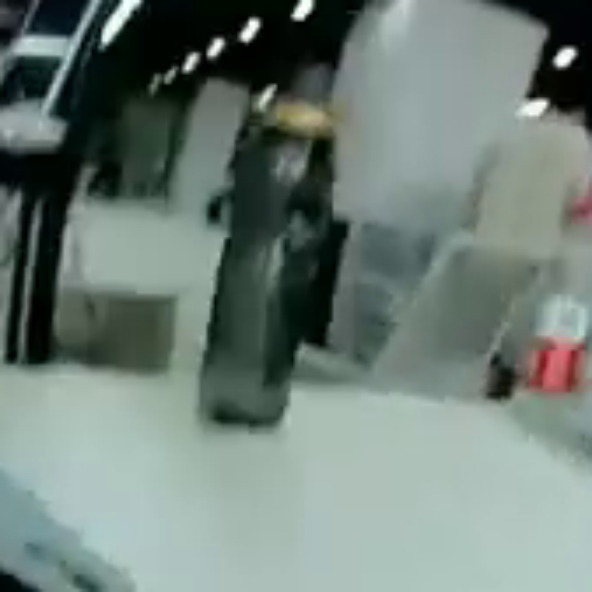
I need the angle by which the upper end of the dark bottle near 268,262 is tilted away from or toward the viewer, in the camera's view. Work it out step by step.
Ends: upper 301,101; lower 245,426
Axis, lower to upper (right, down, forward): x=0.16, y=-0.98, z=-0.08
Result: 2° toward.
